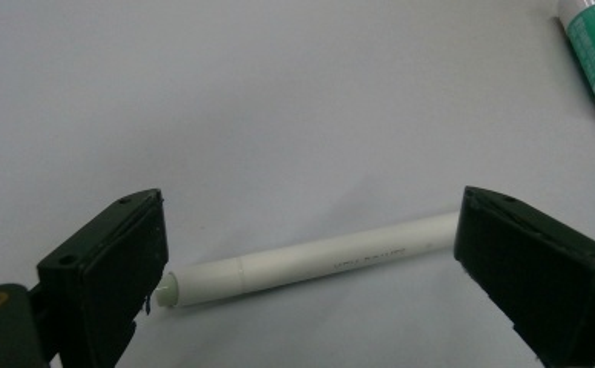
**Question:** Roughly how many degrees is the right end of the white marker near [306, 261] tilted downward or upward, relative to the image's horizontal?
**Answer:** 13° upward

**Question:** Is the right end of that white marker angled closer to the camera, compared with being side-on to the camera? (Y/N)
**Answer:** N

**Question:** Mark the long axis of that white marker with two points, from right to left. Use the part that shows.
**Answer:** [462, 226] and [156, 294]

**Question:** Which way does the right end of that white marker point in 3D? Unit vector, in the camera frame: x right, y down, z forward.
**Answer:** [0.96, -0.17, 0.24]

